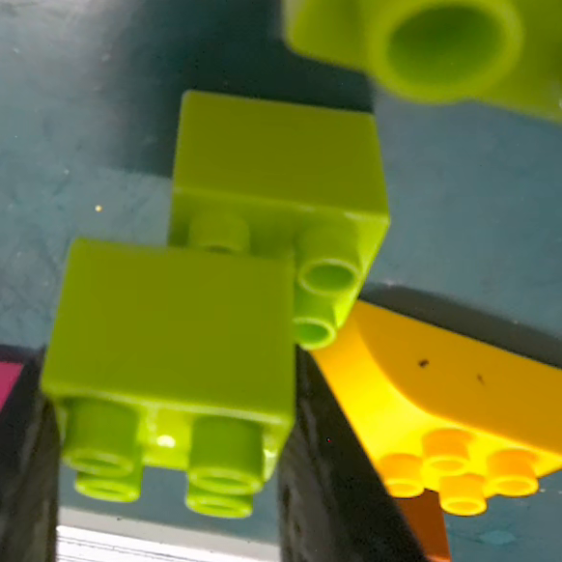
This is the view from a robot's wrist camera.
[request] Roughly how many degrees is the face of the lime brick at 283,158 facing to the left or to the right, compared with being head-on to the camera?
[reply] to the right by 14°
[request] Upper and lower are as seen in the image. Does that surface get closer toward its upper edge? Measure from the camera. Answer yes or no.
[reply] no
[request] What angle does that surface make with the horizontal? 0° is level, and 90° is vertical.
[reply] 88°
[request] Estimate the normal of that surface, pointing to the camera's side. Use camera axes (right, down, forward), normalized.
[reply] (0.20, -0.47, -0.86)
